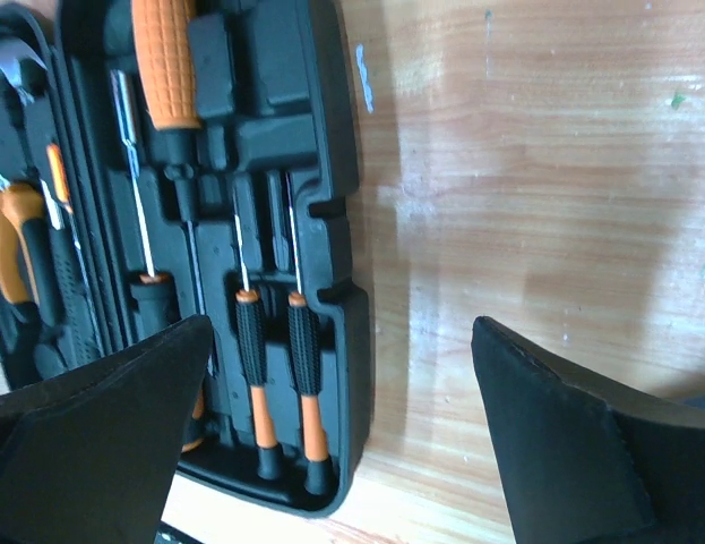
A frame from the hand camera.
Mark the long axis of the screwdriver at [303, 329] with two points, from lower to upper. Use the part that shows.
[319, 495] and [288, 174]
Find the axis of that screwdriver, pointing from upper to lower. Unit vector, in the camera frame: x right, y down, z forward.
(0.07, 0.98, 0.20)
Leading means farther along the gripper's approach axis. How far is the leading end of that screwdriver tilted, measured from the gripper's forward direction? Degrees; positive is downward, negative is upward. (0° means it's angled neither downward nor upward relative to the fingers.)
-52
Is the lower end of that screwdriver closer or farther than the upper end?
farther
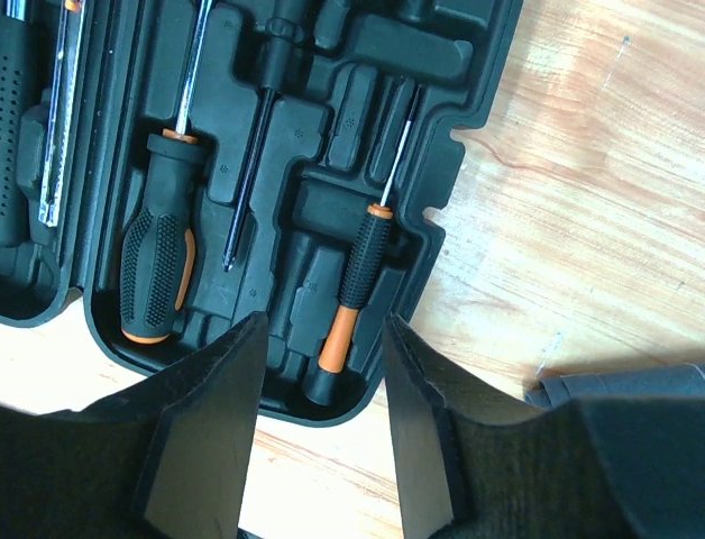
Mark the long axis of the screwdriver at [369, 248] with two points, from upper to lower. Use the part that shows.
[420, 87] and [318, 403]
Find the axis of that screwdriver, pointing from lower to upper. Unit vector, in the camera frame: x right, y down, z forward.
(0.30, -0.93, -0.21)
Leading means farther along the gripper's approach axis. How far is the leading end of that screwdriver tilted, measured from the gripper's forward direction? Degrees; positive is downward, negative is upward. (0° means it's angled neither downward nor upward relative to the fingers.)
-53
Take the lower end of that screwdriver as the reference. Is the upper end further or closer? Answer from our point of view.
closer
